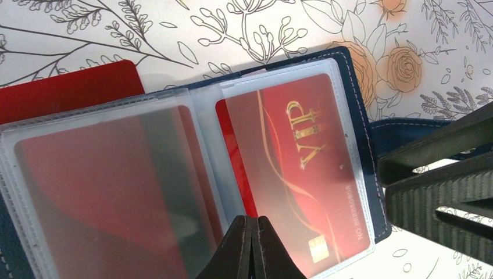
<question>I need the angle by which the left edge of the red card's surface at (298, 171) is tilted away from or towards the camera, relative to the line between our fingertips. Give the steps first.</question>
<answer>Normal (right, down, forward): [0.31, 0.01, -0.95]
Line between the fingertips: [1.00, -0.01, -0.03]
Result: Towards by 19 degrees</answer>
